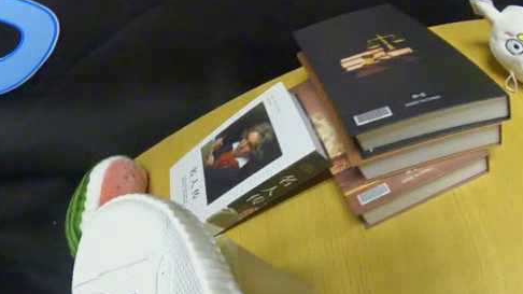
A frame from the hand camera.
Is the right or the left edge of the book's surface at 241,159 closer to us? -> the right edge
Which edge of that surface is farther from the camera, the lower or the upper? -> the upper edge
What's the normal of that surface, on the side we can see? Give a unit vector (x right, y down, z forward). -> (-0.67, -0.48, -0.57)
